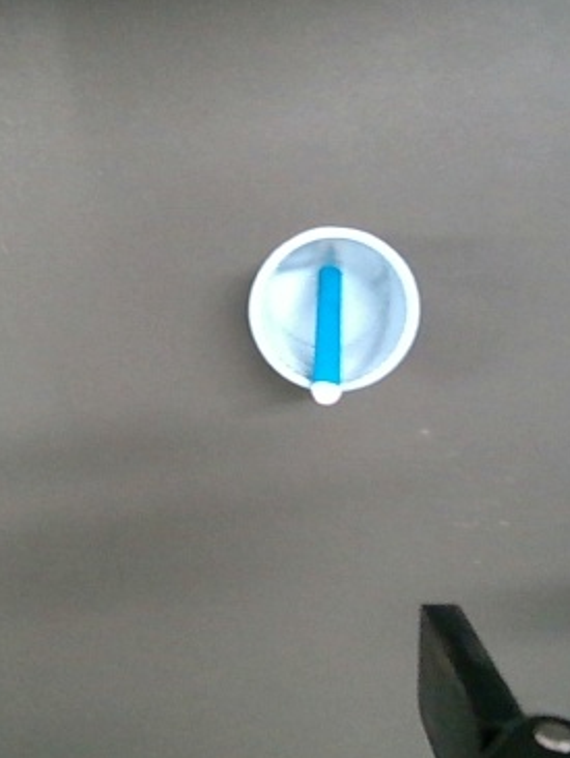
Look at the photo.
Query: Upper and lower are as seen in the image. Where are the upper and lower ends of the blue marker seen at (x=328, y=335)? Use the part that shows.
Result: (x=330, y=266) and (x=326, y=404)
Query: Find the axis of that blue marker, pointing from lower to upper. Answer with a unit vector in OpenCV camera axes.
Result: [0.06, -0.80, 0.60]
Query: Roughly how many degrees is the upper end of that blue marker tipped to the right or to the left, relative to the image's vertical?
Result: To the right by 2 degrees
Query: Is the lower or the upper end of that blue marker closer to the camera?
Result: The lower end
